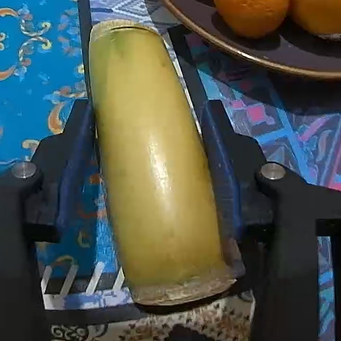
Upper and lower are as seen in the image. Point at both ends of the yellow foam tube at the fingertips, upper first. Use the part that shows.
x=116, y=19 and x=190, y=301

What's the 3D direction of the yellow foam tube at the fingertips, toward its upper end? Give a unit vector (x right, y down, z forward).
x=-0.26, y=-0.92, z=0.28

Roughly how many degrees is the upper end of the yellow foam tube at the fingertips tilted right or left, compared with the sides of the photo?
left by 15°

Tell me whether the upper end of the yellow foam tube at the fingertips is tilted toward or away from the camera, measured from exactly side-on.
away

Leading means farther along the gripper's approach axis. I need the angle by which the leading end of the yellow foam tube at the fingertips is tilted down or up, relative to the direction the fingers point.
up by 32°

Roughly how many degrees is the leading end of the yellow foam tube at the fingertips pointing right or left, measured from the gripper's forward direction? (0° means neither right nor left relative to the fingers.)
left by 15°

